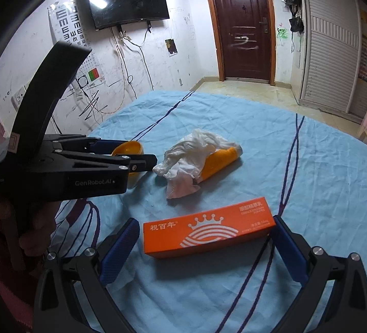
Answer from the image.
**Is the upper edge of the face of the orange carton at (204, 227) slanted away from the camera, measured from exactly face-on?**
Yep

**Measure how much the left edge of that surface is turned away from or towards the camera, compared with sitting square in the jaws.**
8° away

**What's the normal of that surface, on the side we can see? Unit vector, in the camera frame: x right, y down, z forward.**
x=-0.22, y=-0.65, z=-0.72

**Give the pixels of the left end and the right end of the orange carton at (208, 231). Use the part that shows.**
(142, 243) and (272, 212)

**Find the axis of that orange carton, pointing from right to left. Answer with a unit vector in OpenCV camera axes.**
x=-0.97, y=0.24, z=0.08

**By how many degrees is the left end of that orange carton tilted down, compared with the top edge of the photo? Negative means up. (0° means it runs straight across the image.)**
13

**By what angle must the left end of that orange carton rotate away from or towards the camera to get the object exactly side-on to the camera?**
Turn it 2° towards the camera

